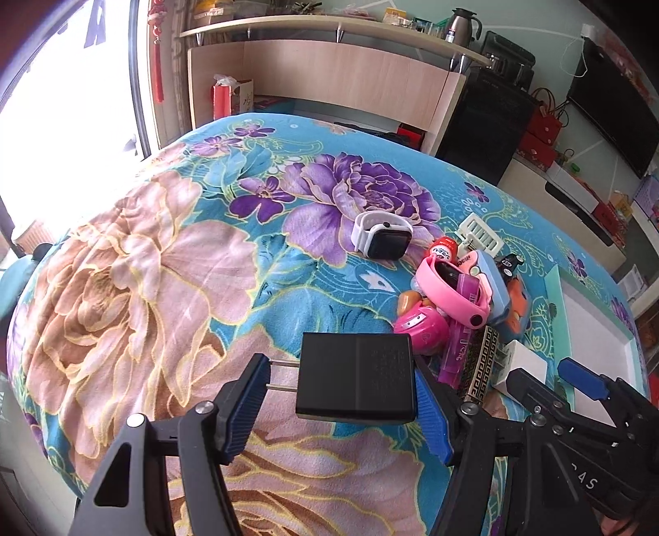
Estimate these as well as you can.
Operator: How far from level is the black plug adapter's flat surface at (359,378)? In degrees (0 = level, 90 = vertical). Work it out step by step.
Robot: Normal (right, down, forward): [0.00, -0.64, -0.77]
Up: [0.13, -0.62, -0.77]
Result: 8 degrees
